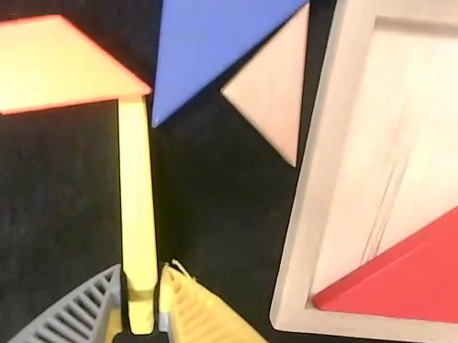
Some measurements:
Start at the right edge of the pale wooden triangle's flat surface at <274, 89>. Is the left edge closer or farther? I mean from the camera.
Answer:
Closer
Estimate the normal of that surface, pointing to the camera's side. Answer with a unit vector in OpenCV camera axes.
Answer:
(0.19, 0.26, -0.95)
